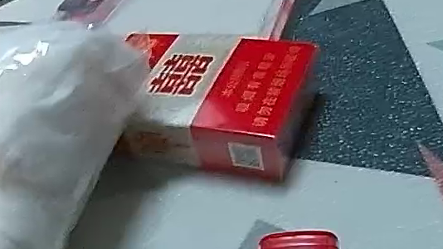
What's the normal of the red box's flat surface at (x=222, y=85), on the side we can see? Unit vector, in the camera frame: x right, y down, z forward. (-0.17, -0.72, -0.68)
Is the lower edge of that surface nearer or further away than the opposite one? Nearer
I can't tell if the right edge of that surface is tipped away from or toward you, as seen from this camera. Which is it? Toward me
